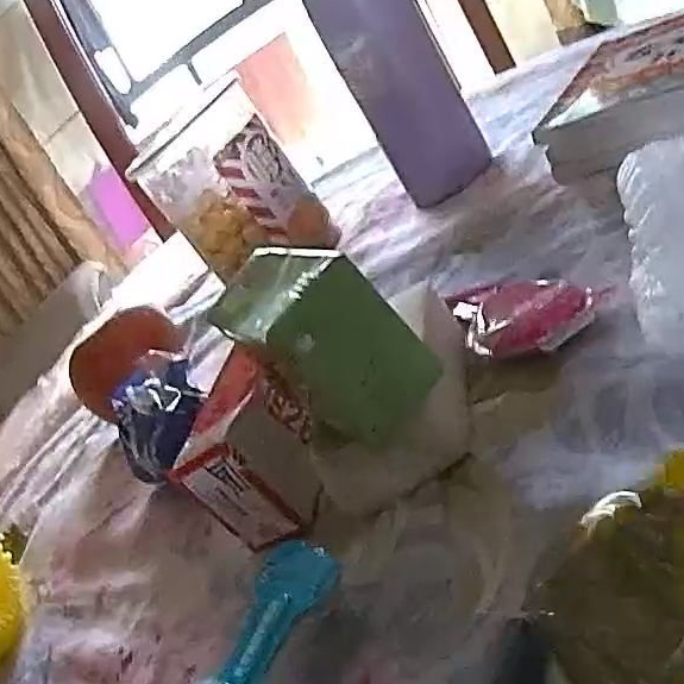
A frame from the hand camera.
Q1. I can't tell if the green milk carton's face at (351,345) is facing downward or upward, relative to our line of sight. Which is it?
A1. Downward

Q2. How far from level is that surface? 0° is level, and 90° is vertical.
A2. 83°

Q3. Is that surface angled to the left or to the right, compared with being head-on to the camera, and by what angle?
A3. To the right by 11°

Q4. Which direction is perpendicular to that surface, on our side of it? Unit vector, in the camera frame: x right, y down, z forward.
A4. (0.18, 0.15, -0.97)

